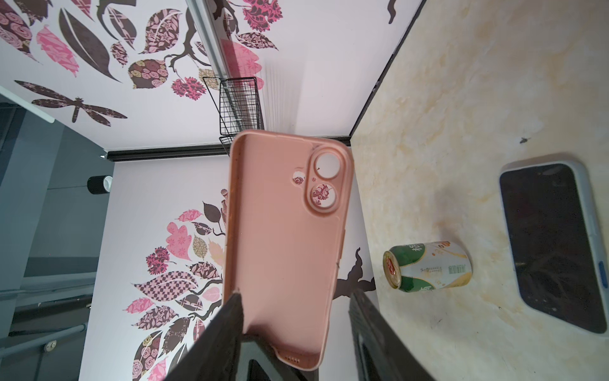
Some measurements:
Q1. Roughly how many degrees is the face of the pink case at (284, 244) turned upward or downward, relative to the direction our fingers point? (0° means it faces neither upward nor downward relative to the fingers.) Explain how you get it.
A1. Normal (right, down, forward): [-0.16, 0.23, -0.96]
Fingers: [-0.05, -0.49, 0.87]
Result: upward by 15 degrees

